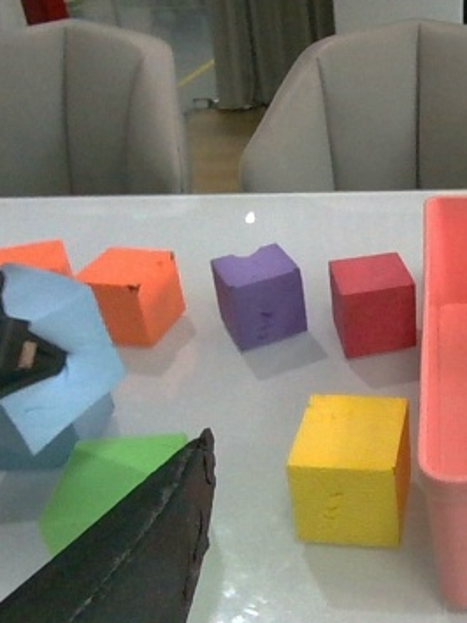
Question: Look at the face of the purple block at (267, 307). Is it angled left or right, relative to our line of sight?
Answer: right

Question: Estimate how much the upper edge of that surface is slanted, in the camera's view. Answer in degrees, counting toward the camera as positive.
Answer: 30

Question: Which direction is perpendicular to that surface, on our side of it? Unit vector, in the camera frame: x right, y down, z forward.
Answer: [0.30, 0.48, -0.83]

